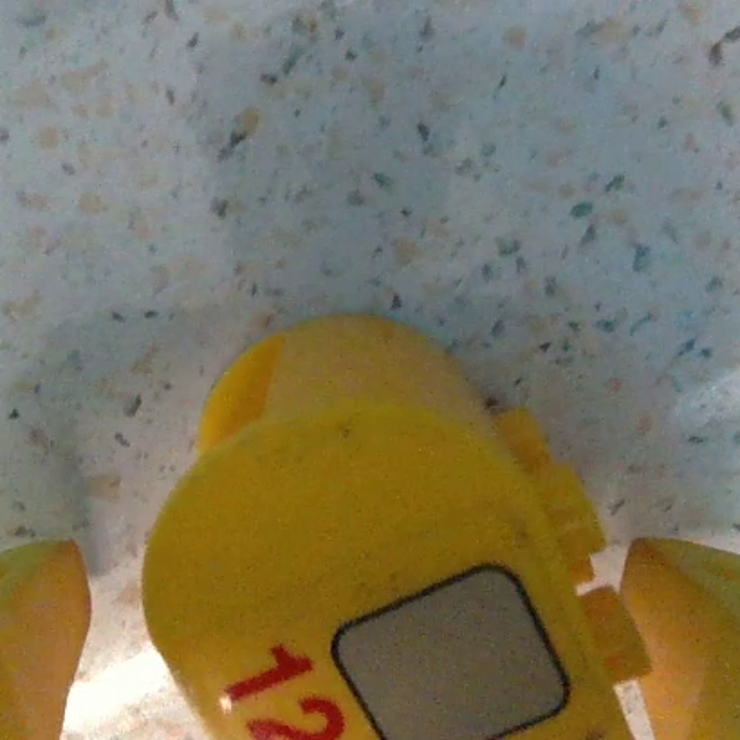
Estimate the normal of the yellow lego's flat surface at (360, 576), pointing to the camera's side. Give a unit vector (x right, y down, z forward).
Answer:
x=0.06, y=0.29, z=-0.96
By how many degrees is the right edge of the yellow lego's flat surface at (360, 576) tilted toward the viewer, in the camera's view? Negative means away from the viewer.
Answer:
-3
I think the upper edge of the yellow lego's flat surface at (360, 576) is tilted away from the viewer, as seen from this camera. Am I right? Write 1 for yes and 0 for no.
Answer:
0
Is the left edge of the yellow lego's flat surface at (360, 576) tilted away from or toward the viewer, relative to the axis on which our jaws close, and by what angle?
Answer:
Toward the viewer by 1°.
